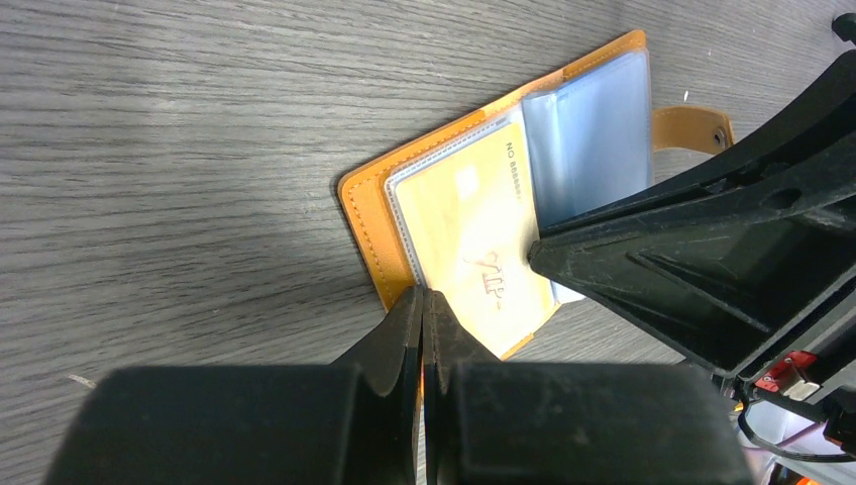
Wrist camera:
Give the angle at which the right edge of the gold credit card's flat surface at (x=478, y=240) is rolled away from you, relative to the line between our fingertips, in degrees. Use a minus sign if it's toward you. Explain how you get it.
Normal (right, down, forward): (0.57, 0.23, -0.79)
Line between the fingertips: (1.00, 0.00, 0.01)
Result: 34

